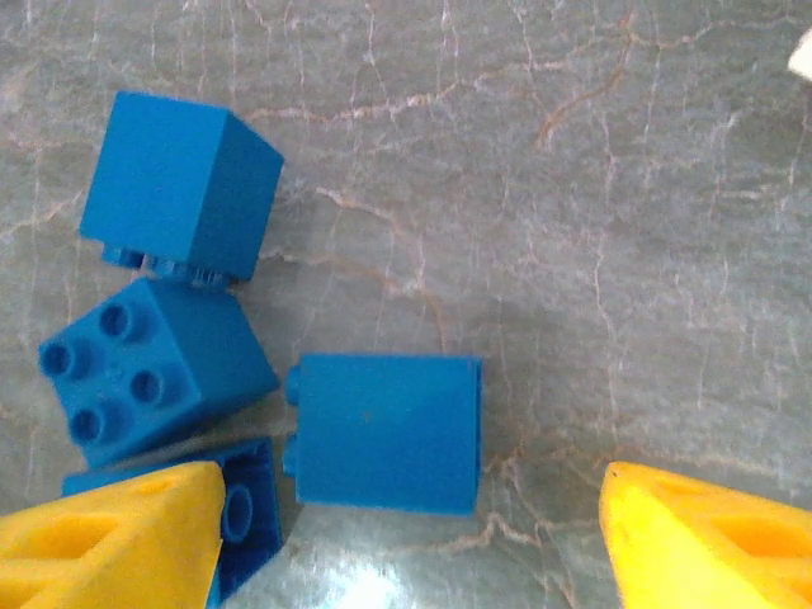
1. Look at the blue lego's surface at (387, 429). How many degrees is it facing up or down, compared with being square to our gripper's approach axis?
up by 31°
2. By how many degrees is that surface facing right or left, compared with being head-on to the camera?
left by 13°
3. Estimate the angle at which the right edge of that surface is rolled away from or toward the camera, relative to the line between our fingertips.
toward by 10°
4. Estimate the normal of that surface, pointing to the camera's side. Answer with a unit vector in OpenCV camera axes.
x=-0.18, y=-0.07, z=-0.98
